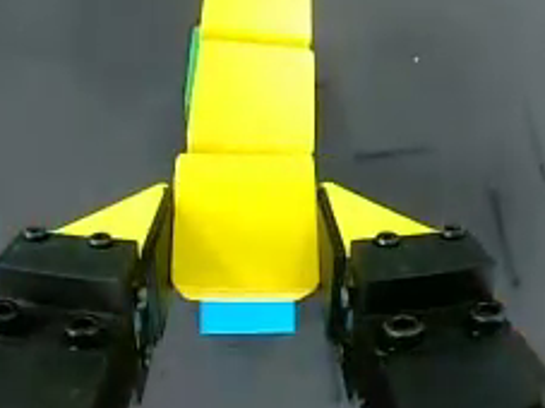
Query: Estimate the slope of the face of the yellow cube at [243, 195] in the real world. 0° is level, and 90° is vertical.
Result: 14°
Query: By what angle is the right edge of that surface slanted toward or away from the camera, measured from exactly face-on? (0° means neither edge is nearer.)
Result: away from the camera by 6°
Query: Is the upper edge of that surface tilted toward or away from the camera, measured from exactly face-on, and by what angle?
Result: away from the camera by 29°
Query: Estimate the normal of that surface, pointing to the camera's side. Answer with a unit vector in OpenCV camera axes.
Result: [0.14, -0.48, -0.87]
